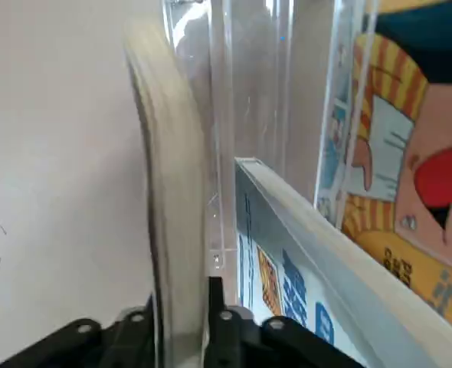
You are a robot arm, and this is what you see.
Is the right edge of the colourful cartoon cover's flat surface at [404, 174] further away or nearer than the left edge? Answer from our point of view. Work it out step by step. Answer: Normal (right, down, forward): [-0.97, 0.13, -0.21]
Result: nearer
